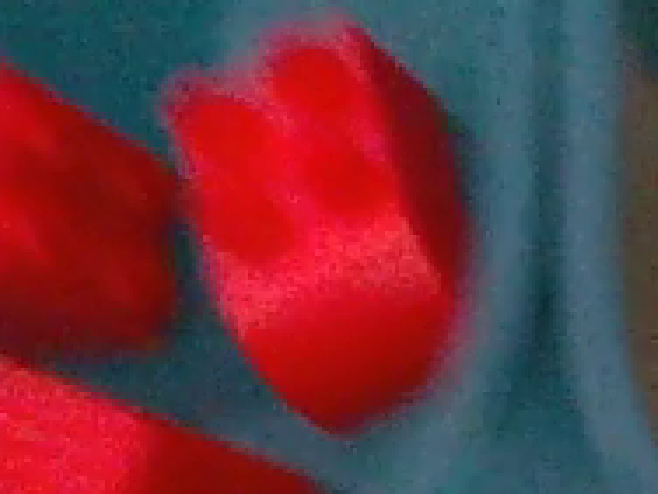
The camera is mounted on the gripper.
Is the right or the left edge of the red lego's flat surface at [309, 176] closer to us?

right

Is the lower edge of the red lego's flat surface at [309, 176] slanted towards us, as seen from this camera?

yep

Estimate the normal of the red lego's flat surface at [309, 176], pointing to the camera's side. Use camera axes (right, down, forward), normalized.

[-0.58, -0.30, -0.76]

